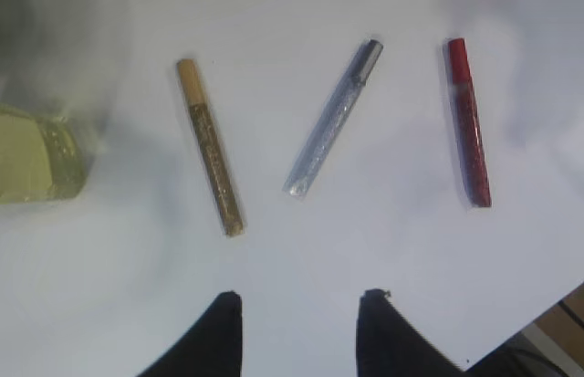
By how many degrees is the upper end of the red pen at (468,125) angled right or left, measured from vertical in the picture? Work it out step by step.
Ends: upper (455,39); lower (481,208)
Result: 9 degrees left
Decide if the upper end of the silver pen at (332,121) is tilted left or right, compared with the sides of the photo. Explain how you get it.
Ends: upper (375,40); lower (292,196)
Result: right
